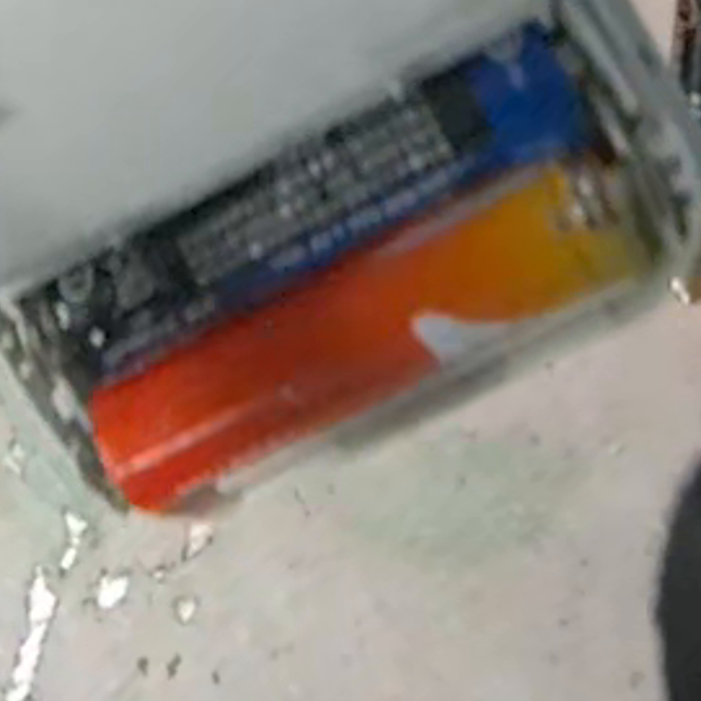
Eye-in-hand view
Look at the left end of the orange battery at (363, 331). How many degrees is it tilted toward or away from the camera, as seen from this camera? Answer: 5 deg away
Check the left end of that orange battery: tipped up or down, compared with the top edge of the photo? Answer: down
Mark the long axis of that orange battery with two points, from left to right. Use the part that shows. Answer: (104, 466) and (622, 197)
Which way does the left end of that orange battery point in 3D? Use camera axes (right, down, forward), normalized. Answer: [-0.90, 0.43, 0.10]
